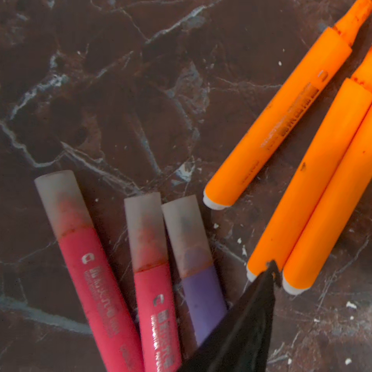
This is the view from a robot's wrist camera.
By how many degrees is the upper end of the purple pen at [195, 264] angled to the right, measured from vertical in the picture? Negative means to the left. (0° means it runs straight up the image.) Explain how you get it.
Ends: upper [178, 199]; lower [213, 336]
Result: -14
